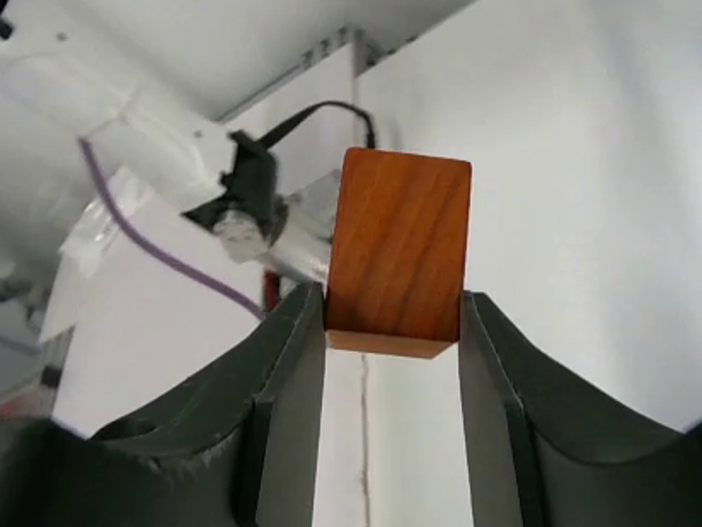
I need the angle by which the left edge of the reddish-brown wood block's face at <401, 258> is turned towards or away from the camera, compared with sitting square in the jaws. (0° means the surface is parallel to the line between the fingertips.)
Towards the camera by 4 degrees.

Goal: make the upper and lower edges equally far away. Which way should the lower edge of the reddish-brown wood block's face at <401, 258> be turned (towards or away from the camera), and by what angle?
Turn it away from the camera by 11 degrees.

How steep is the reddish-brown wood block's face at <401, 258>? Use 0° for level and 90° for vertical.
45 degrees.

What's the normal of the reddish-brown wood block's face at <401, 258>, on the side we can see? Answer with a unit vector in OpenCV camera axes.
(0.01, -0.18, -0.98)

